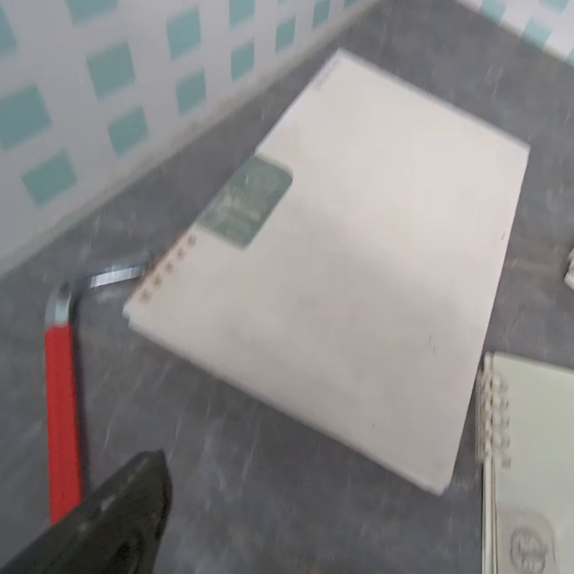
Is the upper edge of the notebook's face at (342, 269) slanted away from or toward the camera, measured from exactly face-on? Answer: Away.
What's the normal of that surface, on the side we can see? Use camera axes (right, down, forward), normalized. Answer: (0.07, -0.46, -0.88)
